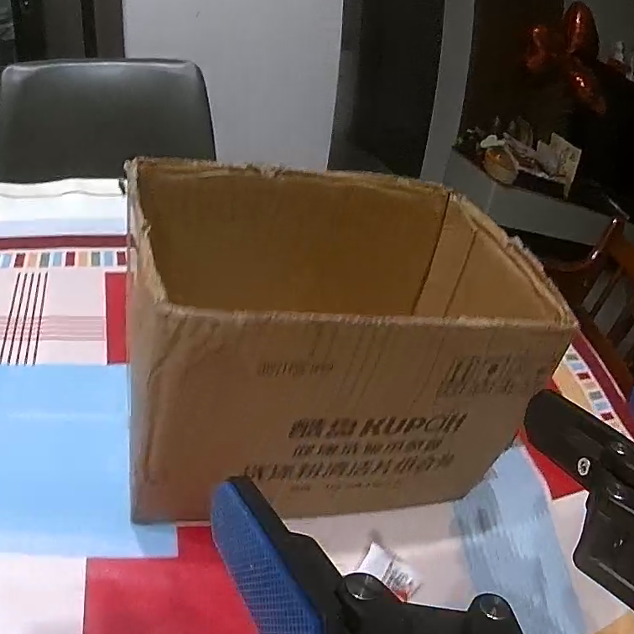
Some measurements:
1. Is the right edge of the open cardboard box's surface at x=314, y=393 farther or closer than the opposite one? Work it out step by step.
Normal (right, down, forward): (0.29, 0.63, -0.72)
Result: Farther.
